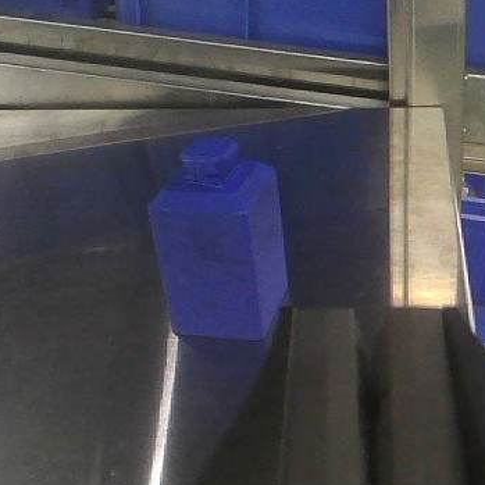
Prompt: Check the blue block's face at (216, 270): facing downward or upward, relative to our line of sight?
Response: down

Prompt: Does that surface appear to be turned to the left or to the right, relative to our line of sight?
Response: left

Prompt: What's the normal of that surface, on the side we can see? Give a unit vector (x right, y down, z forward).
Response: x=-0.29, y=0.53, z=-0.80

